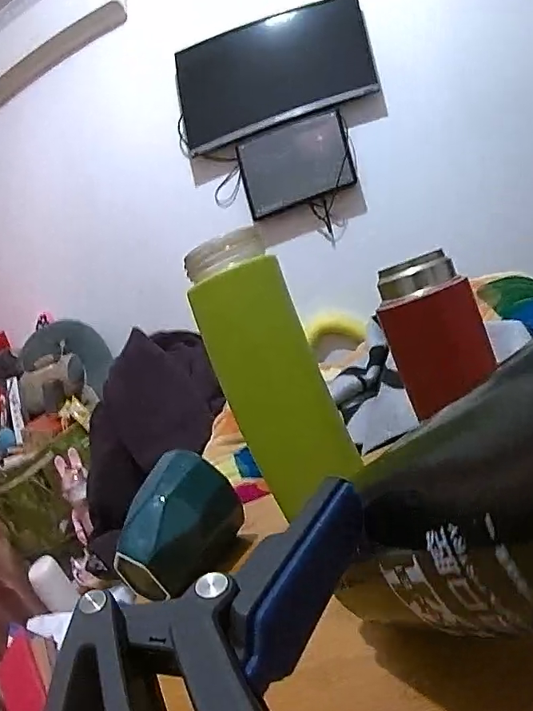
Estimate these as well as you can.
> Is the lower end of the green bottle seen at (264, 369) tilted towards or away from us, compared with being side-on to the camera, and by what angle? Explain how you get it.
Ends: lower (330, 495); upper (213, 238)
Axis, upper to lower (right, down, forward): (0.43, 0.90, 0.08)
Result: Away from us by 6 deg.
